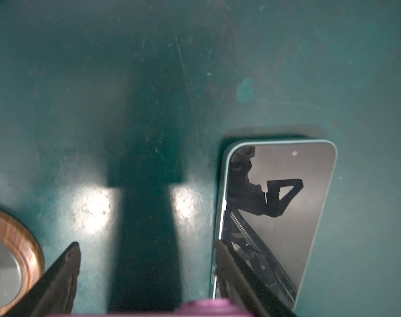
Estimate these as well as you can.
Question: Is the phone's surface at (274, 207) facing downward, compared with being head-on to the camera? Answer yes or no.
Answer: Yes

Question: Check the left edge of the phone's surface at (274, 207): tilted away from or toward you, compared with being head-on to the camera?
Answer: Toward

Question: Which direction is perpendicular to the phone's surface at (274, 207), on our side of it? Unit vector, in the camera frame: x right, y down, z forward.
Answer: x=0.30, y=0.30, z=-0.91

